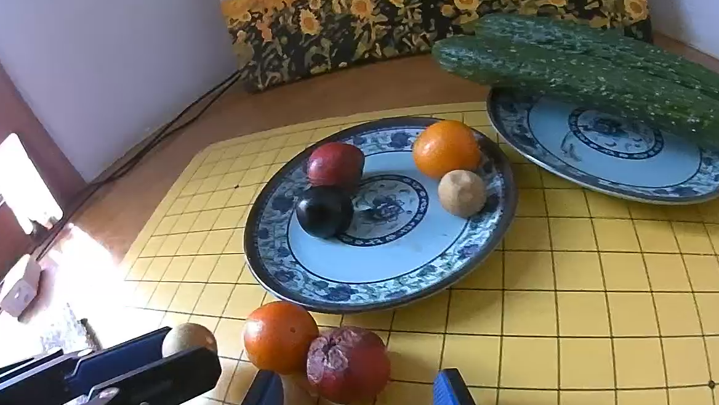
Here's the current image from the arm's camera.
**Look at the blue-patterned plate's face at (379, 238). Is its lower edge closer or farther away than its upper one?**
Closer.

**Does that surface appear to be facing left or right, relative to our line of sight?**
Left.

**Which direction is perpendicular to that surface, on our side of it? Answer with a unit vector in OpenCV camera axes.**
[-0.27, -0.74, -0.62]

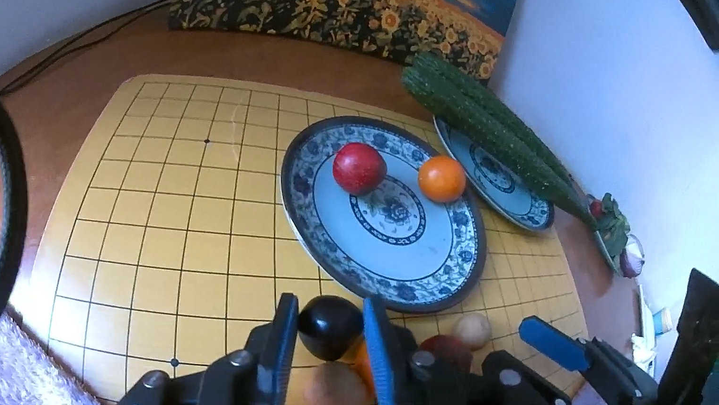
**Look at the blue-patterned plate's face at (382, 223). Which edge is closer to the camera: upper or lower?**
Lower.

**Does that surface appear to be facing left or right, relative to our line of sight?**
Right.

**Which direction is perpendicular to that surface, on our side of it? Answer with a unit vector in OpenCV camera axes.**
[0.41, -0.57, -0.72]

